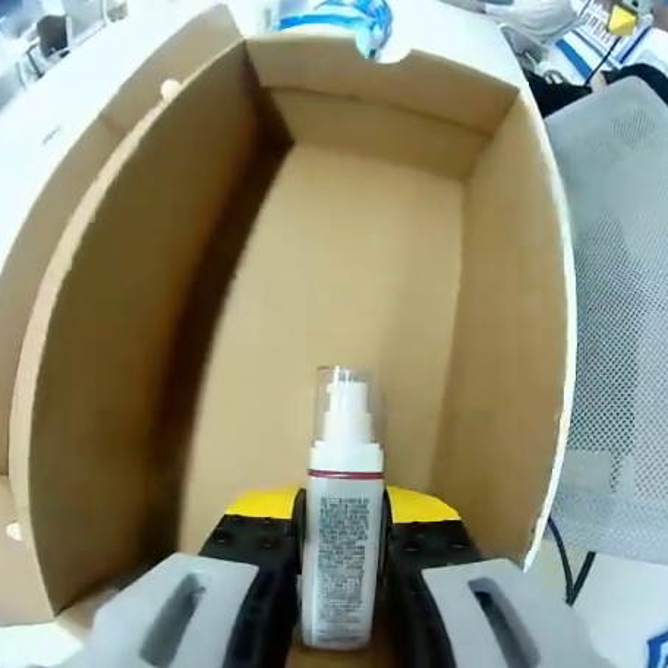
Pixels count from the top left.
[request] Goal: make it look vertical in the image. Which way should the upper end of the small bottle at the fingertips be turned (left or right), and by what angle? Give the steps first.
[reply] Ends: upper x=347, y=367; lower x=337, y=649
Result: Turn it 2° left.
